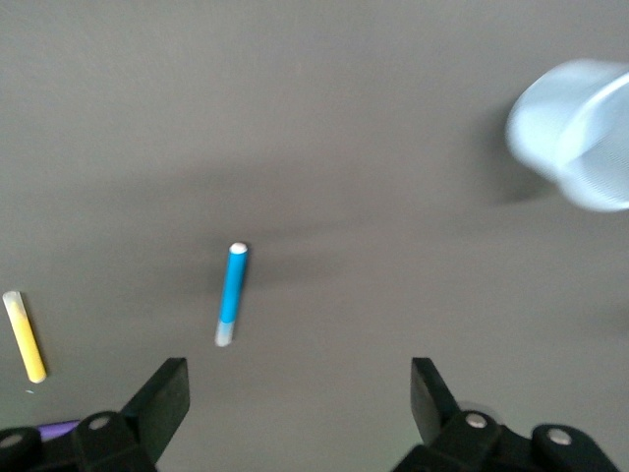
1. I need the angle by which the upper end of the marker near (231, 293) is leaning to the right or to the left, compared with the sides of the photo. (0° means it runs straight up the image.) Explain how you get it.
Ends: upper (240, 242); lower (222, 346)
Result: 10° to the right
